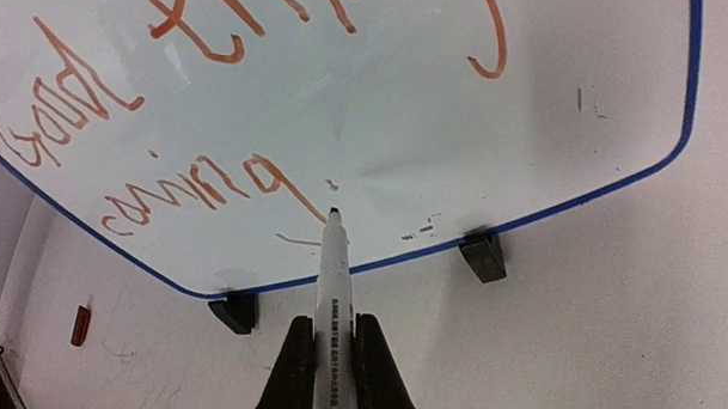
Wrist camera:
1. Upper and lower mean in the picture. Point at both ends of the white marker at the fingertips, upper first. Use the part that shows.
(x=335, y=208) and (x=333, y=408)
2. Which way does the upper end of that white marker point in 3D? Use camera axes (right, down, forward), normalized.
x=-0.06, y=-0.46, z=0.89
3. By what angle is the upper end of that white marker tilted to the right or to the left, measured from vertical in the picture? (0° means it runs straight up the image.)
To the right by 1°
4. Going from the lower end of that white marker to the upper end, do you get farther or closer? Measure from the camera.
Farther
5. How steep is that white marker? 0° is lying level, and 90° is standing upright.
36°
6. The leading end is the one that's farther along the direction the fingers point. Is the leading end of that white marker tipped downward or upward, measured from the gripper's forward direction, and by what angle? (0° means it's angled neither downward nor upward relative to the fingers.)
Downward by 10°
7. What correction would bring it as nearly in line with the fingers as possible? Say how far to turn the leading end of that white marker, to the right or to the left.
0°
